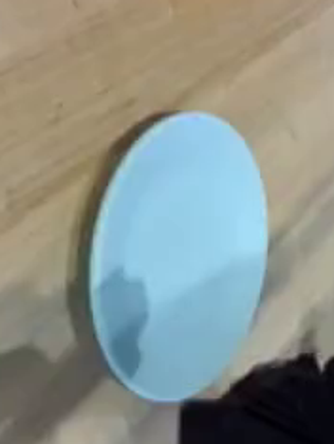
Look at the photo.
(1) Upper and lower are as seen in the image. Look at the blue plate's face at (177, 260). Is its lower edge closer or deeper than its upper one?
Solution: Deeper.
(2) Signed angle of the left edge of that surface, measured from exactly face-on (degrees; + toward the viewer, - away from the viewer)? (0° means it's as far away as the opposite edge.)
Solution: 52
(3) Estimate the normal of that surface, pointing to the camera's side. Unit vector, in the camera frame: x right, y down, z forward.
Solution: x=0.77, y=0.07, z=-0.64
